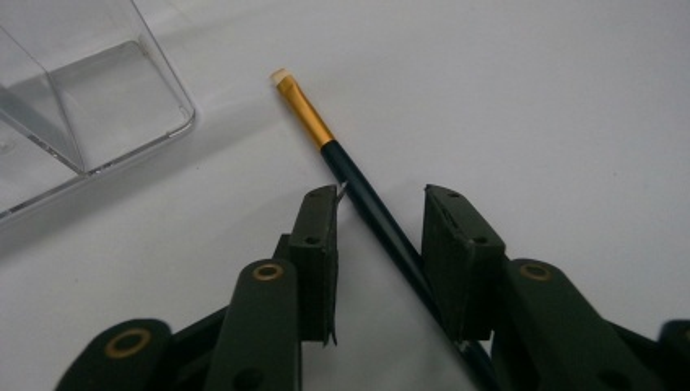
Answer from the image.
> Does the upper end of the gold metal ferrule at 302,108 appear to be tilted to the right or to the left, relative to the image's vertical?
Left
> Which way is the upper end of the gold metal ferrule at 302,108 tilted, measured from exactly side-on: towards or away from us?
Away
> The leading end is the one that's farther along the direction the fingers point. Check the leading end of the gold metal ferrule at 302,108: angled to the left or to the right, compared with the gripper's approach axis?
Left
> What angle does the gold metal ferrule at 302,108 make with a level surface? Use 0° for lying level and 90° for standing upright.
3°
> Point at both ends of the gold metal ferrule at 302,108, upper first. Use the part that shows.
277,71 and 327,143
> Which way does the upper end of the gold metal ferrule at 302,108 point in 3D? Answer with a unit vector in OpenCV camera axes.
x=-0.50, y=-0.76, z=0.42
